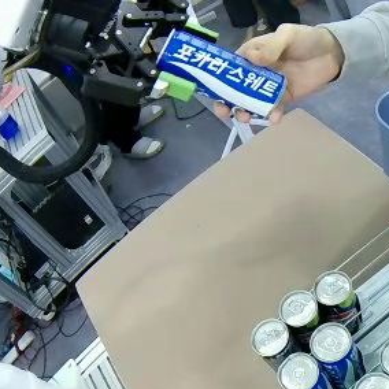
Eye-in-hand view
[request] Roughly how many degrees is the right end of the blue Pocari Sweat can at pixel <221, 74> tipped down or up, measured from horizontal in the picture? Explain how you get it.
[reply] Ends: right <279, 101>; left <162, 48>
Result: Down by 24 deg
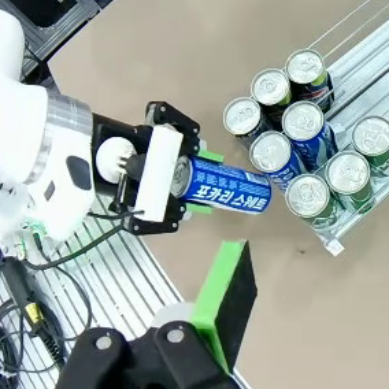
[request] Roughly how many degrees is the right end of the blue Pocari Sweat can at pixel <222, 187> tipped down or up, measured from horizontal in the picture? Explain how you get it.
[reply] Ends: right <270, 199>; left <173, 174>
Result: Down by 15 deg
